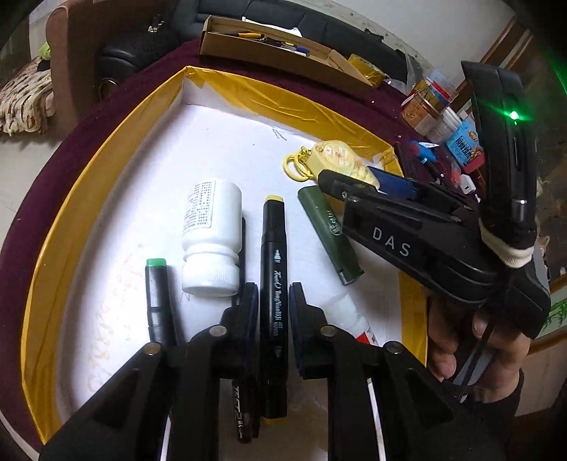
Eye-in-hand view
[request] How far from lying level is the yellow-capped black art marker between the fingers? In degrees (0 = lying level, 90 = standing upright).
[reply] 1°
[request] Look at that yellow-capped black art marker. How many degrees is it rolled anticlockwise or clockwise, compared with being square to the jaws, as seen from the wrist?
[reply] 0°
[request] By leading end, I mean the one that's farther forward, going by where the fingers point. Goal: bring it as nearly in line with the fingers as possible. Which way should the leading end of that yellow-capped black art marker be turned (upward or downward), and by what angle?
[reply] Turn it 48° down
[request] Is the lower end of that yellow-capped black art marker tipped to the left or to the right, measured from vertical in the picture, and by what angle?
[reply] 0°
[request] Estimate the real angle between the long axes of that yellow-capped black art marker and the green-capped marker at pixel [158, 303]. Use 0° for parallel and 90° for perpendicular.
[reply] 14°
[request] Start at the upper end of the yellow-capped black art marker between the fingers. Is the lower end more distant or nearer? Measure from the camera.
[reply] Nearer
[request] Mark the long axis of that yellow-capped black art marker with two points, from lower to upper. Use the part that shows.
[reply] [274, 418] and [273, 196]
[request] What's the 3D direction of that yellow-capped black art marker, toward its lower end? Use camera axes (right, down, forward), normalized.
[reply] x=0.02, y=0.89, z=-0.46
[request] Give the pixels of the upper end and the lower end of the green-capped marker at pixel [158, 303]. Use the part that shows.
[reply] [154, 258] and [164, 346]
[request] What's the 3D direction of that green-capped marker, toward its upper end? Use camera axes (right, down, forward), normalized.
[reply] x=-0.25, y=-0.89, z=0.38
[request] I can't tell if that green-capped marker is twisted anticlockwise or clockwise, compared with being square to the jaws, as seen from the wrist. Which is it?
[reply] Anticlockwise
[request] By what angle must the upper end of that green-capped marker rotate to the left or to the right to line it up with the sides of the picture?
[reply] Turn it 7° right
